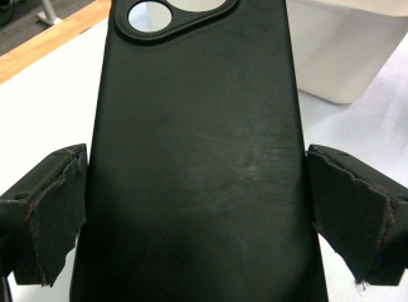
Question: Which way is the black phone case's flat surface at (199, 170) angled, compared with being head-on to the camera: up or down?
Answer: up

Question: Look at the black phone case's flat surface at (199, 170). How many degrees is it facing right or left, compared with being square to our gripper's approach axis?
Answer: 2 degrees left

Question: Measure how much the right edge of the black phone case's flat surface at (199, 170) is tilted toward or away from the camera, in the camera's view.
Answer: 4 degrees away

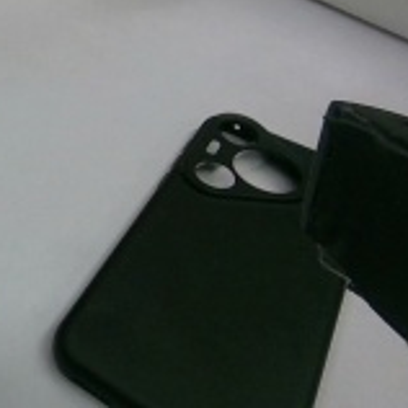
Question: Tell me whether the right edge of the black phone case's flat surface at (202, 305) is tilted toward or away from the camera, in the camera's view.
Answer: away

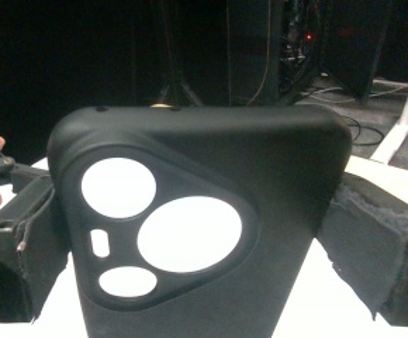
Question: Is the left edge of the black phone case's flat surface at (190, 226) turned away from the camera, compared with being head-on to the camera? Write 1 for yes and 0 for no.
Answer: 0

